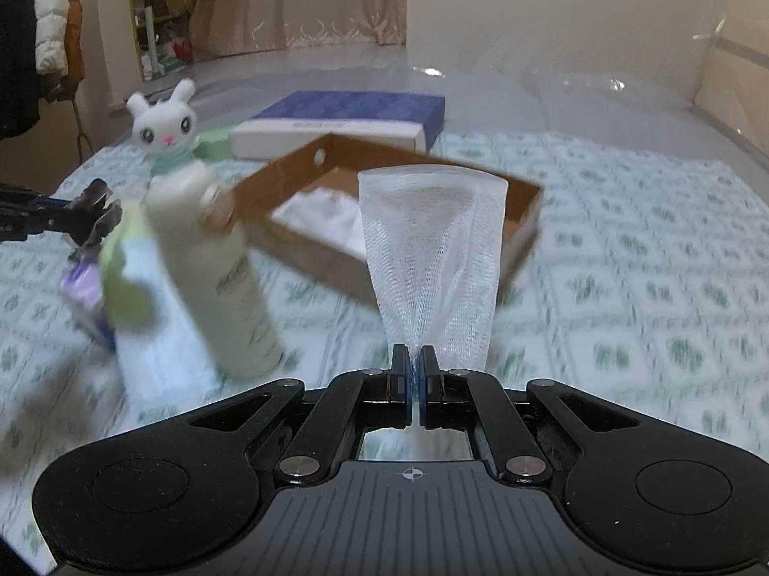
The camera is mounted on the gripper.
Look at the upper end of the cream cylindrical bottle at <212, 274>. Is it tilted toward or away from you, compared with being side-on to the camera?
Toward

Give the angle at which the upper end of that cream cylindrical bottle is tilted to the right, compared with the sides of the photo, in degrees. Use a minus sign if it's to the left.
-21

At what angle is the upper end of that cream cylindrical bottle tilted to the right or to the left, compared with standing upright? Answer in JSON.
{"direction": "right", "degrees": 2}

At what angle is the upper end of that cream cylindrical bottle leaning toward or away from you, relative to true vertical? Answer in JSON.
{"direction": "away", "degrees": 5}

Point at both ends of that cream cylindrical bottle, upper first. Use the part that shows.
<177, 167> and <257, 377>

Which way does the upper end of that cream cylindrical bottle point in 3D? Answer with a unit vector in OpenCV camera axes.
[-0.07, -0.77, -0.63]

